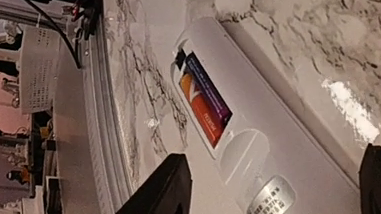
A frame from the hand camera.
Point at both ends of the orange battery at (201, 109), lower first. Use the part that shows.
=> (221, 143) and (182, 75)
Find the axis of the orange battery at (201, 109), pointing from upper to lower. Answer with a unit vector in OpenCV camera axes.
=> x=0.34, y=0.66, z=-0.67
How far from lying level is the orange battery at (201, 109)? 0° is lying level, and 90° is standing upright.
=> 1 deg.
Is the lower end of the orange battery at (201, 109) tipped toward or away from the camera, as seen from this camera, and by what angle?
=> Toward by 42 deg.
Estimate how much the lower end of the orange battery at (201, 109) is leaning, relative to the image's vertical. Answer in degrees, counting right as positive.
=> 29
